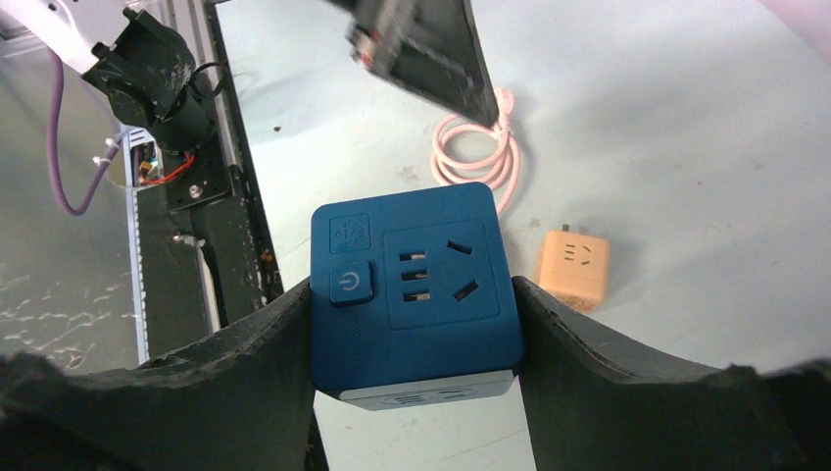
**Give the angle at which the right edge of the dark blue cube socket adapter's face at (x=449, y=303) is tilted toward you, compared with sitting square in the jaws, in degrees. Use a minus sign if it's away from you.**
5

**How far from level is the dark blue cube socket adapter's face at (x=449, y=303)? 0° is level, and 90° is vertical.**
3°

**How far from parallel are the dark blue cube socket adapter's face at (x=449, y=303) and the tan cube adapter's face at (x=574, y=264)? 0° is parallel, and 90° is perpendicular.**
5°

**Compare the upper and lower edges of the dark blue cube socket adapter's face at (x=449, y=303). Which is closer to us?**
the lower edge

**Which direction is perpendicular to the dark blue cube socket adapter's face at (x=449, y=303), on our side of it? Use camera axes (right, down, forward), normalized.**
(-0.11, -0.43, -0.89)

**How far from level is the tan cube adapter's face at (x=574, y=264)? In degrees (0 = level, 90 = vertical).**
1°

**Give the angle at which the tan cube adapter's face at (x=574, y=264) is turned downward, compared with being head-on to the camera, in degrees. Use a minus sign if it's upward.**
-21

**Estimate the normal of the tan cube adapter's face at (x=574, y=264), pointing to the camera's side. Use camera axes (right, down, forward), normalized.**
(-0.04, -0.41, -0.91)

